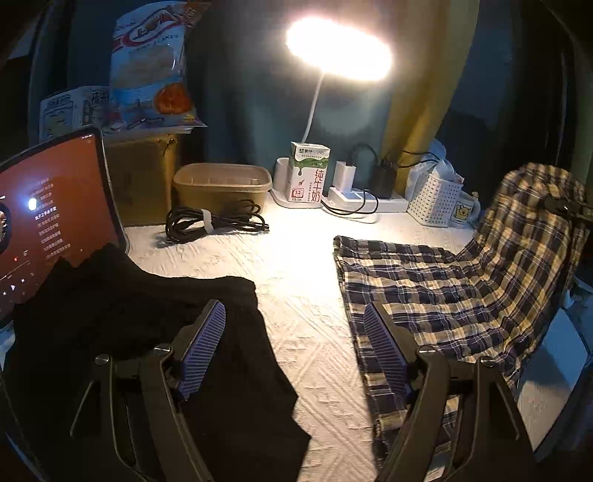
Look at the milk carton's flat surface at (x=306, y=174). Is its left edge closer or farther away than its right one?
Closer.
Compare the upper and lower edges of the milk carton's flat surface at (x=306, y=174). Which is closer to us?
Upper.
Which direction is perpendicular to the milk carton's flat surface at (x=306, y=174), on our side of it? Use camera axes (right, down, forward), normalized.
x=0.23, y=0.53, z=-0.81
